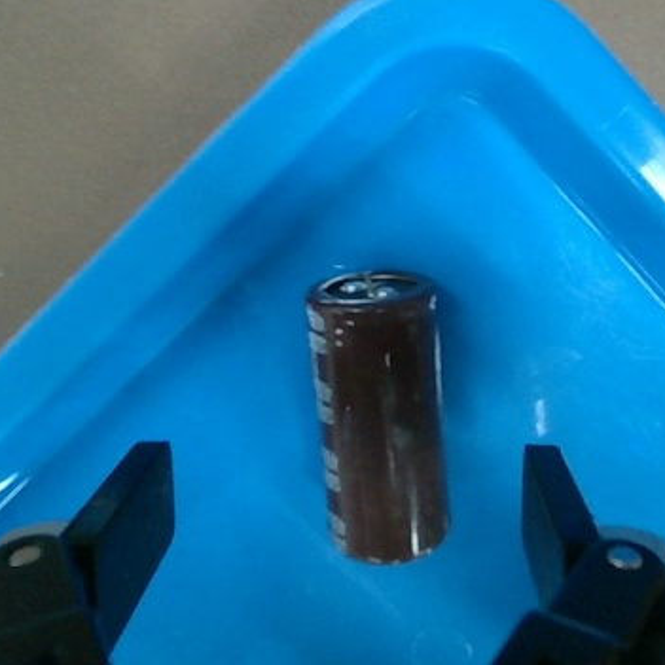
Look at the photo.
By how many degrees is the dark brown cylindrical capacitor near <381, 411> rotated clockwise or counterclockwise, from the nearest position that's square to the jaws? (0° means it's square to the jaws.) 1° CCW.
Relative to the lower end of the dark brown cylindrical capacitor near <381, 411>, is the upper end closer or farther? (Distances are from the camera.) Closer.
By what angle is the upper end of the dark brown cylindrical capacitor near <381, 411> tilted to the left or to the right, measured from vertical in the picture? 3° left.
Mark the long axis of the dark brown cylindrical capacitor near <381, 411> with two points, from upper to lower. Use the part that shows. <374, 272> and <388, 563>
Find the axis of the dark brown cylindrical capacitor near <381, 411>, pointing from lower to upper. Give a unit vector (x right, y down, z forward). x=-0.06, y=-0.95, z=-0.31
